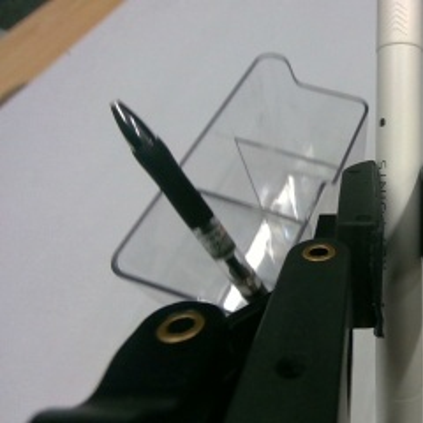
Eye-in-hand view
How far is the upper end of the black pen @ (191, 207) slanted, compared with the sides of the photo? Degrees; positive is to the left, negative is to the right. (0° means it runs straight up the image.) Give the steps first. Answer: Ends: upper (114, 102); lower (257, 297)
Result: 36
